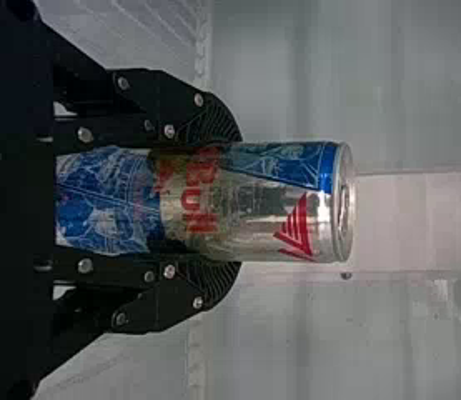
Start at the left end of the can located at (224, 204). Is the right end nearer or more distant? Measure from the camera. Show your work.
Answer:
Ends: right (355, 205); left (56, 203)
Axis, left to right (right, down, forward): (0.91, 0.01, -0.42)
Result: Nearer.
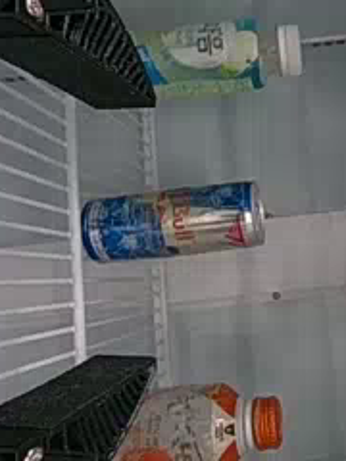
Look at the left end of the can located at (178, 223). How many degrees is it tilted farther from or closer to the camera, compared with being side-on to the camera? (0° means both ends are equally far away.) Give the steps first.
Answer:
Ends: left (82, 235); right (264, 212)
Axis, right to left (right, down, forward): (-0.94, 0.12, 0.33)
Result: Farther by 19 deg.
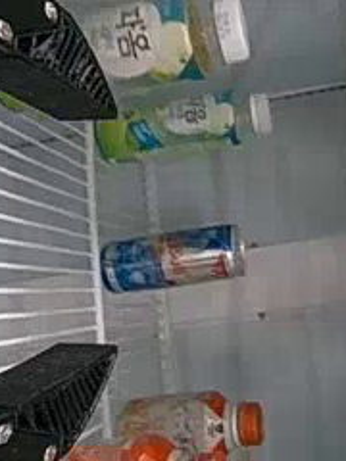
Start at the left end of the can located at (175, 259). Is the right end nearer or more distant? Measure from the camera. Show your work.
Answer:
Ends: right (243, 247); left (101, 273)
Axis, left to right (right, down, forward): (0.92, -0.19, -0.34)
Result: Nearer.
